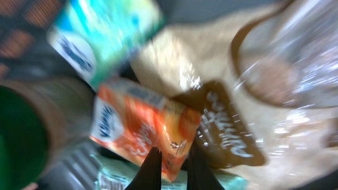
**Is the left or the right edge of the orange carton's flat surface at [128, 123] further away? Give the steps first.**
Normal (right, down, forward): [-0.44, 0.21, -0.87]
Result: left

